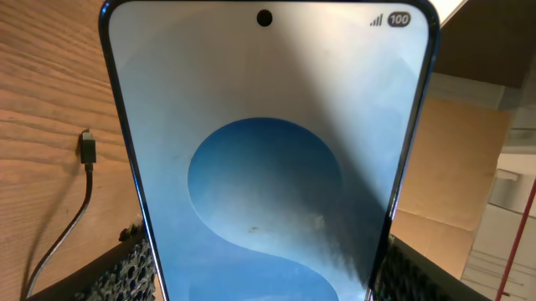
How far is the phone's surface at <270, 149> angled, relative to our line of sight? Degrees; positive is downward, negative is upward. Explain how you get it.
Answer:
Normal (right, down, forward): (-0.04, 0.38, -0.92)
Result: 22
